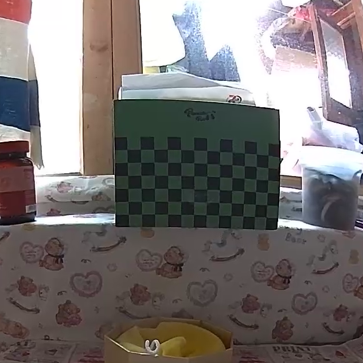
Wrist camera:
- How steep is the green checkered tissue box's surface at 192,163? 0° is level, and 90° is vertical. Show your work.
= Normal (right, down, forward): (0.13, 0.04, -0.99)
Up: (0.00, -1.00, 0.04)
Result: 86°.
